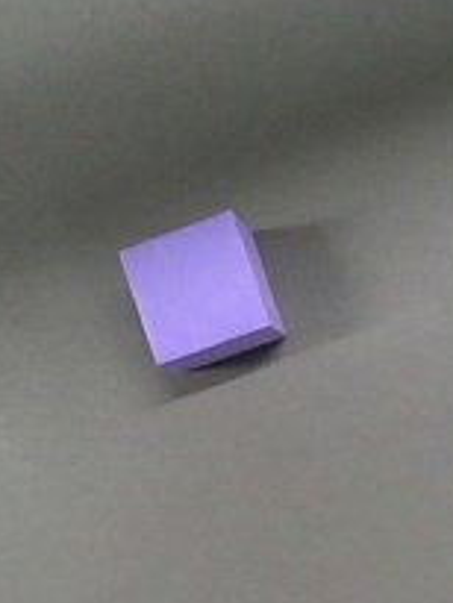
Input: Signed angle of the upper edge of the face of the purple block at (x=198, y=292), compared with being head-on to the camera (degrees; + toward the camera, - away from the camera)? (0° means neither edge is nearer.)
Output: -7
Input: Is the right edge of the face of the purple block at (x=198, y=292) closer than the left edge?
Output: Yes.
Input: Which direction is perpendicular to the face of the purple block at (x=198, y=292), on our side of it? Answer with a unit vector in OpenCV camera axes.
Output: x=-0.18, y=-0.11, z=-0.98
